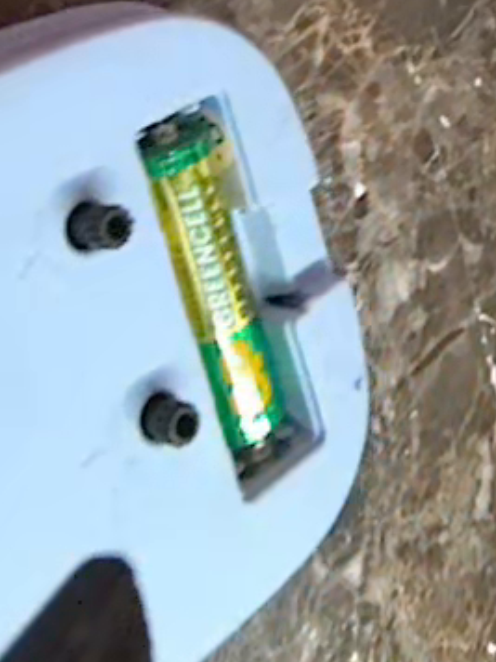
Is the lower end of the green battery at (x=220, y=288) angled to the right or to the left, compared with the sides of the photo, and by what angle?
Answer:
right by 15°
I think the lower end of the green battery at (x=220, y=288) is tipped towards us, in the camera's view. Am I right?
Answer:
nope
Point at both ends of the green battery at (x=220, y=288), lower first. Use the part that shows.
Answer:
(x=270, y=471) and (x=172, y=113)
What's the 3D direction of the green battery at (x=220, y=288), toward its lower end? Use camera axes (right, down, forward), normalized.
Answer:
[0.29, 0.90, 0.33]
